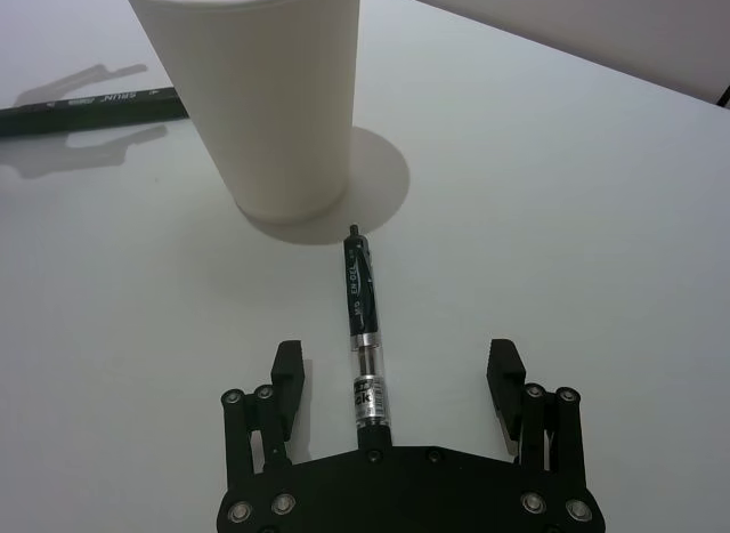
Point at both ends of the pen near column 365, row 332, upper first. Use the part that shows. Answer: column 354, row 225 and column 376, row 447
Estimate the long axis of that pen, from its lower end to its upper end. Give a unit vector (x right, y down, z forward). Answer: [-0.09, -0.84, 0.54]
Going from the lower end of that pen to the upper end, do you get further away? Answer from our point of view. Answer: Yes.
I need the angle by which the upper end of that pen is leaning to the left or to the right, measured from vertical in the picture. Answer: To the left by 6°.
